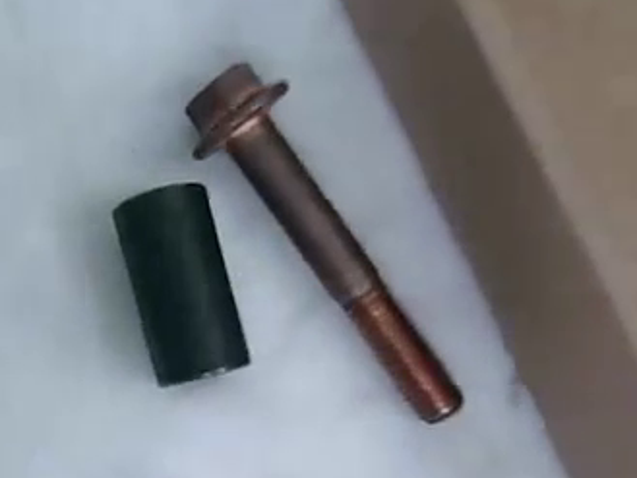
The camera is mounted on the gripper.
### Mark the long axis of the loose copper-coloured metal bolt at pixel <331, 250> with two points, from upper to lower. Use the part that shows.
<211, 81> and <449, 416>

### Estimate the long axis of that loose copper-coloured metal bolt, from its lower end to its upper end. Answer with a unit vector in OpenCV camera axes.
x=-0.59, y=-0.81, z=-0.02

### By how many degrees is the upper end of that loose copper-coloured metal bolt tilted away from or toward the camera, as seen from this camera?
Toward the camera by 2 deg

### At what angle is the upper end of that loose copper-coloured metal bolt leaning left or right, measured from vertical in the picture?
Left by 35 deg

